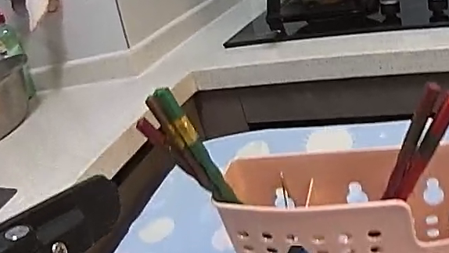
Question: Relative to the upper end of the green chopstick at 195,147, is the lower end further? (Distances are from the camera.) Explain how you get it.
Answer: Ends: lower 235,205; upper 158,87
Axis, upper to lower (right, down, forward): (0.50, 0.80, 0.33)
Result: yes

